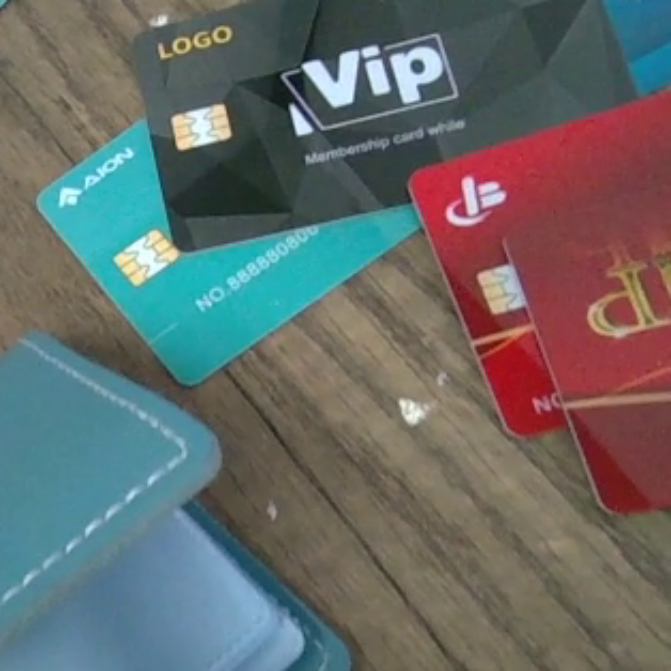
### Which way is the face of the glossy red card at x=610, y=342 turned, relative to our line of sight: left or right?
Right

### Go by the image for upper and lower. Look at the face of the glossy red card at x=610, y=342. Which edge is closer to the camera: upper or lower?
The lower edge

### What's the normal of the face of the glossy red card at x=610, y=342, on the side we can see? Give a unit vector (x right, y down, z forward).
[0.13, -0.37, -0.92]

